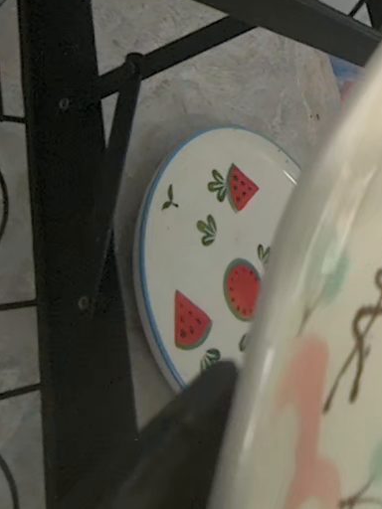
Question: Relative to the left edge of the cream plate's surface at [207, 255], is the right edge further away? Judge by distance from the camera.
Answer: yes

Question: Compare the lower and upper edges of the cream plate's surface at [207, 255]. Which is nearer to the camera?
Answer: lower

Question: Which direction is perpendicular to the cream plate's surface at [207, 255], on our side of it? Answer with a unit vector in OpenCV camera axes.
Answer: (0.72, -0.25, -0.64)

